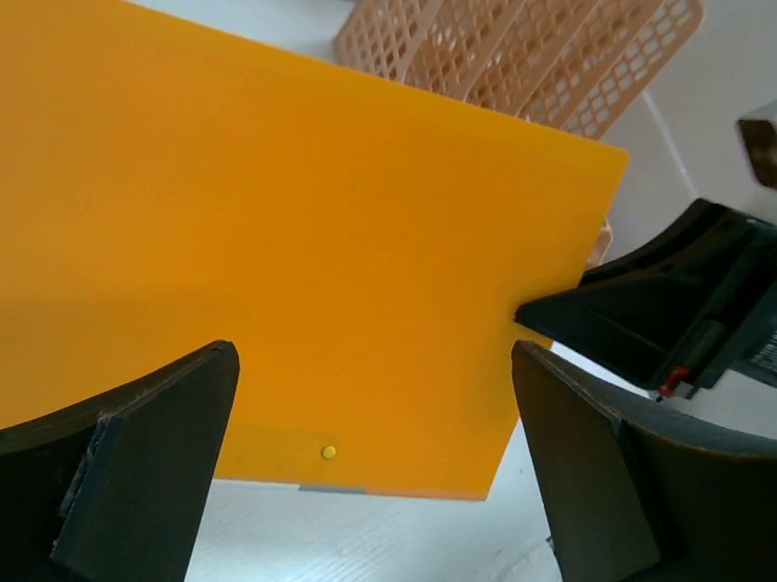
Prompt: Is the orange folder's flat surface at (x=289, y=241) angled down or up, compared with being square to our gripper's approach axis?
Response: up

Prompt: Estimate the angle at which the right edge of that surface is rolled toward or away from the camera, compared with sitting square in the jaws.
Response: 12° away from the camera

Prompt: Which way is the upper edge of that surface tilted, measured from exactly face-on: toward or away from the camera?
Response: toward the camera

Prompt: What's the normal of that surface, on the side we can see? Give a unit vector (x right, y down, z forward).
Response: (0.19, 0.31, -0.93)

